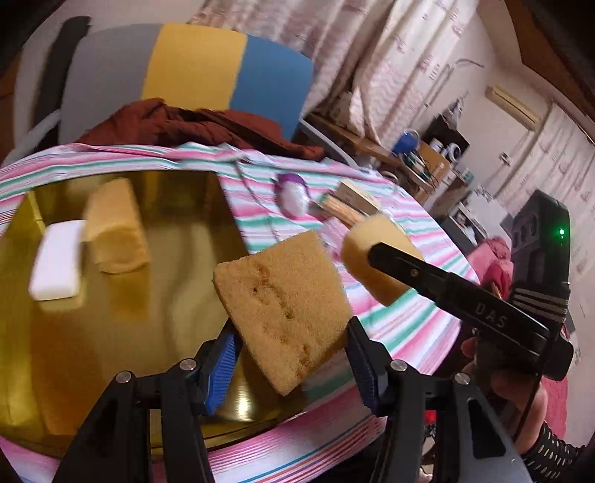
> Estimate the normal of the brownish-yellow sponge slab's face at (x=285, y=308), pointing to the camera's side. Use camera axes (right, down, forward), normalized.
(0.19, -0.48, -0.86)
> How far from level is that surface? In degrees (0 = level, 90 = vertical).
23 degrees
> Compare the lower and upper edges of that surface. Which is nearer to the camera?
the lower edge
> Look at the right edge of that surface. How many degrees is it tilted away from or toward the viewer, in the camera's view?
9 degrees away from the viewer
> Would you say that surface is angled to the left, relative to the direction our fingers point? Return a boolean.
false
